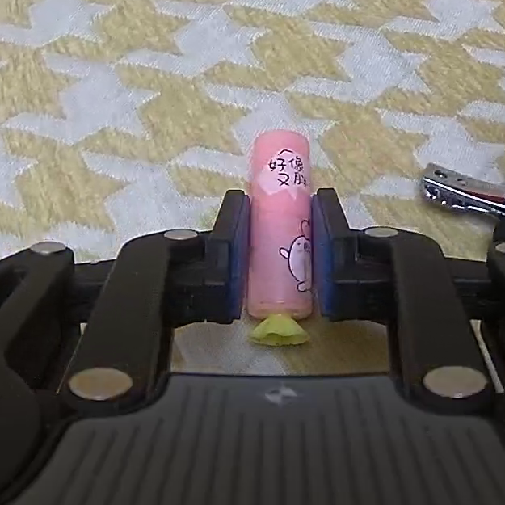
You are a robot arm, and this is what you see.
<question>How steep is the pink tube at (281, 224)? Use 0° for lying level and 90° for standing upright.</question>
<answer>5°</answer>
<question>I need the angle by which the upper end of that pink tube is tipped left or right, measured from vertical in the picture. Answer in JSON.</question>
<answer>{"direction": "right", "degrees": 1}</answer>
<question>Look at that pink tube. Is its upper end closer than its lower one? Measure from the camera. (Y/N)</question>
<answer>N</answer>
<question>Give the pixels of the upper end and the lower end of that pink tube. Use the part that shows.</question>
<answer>(282, 130) and (280, 318)</answer>
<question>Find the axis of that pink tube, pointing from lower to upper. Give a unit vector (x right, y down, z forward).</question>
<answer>[0.04, -0.91, 0.42]</answer>
